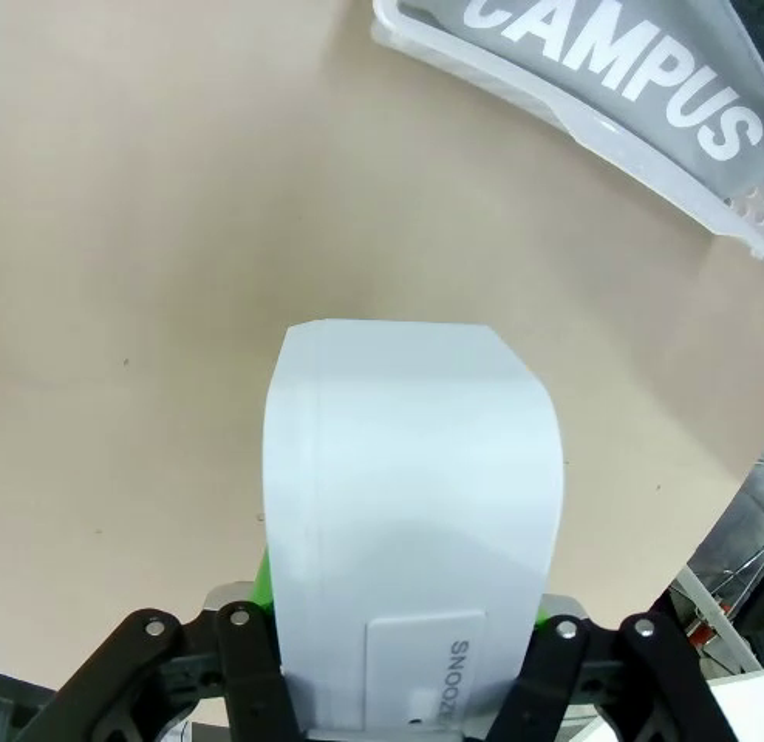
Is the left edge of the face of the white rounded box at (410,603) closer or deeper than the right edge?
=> Closer
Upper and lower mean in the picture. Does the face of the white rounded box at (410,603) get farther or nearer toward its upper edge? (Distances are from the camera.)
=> Nearer
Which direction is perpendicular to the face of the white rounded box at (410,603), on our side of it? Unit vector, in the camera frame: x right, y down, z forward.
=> (0.11, 0.24, -0.96)
